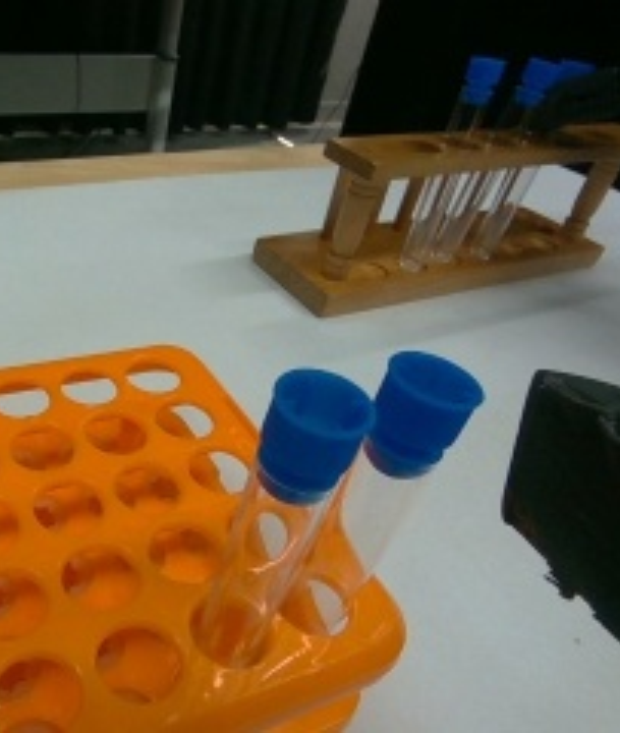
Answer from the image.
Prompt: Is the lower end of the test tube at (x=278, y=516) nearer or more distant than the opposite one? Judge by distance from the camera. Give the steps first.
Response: Ends: lower (x=217, y=662); upper (x=336, y=376)
Axis, upper to lower (right, down, forward): [-0.28, 0.77, 0.57]
Result: More distant

